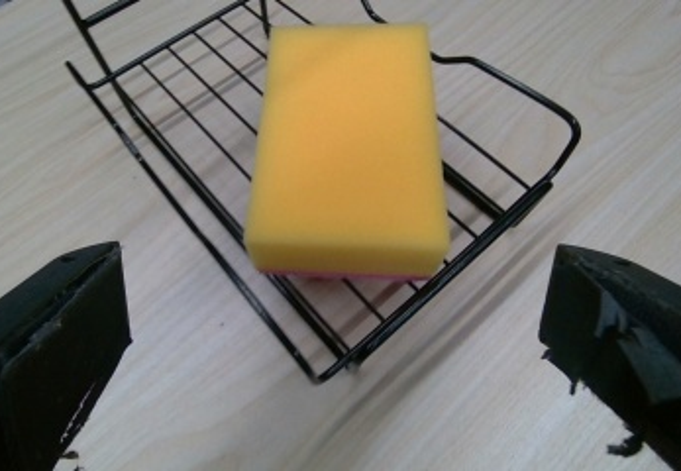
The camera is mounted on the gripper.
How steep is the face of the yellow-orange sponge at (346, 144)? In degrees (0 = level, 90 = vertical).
1 degree
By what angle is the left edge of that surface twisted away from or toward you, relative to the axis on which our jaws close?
4 degrees away
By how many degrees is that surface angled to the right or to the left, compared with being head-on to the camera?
2 degrees right
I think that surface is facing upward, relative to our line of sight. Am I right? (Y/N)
Y
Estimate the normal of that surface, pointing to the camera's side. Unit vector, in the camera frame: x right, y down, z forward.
[0.03, -0.43, -0.90]
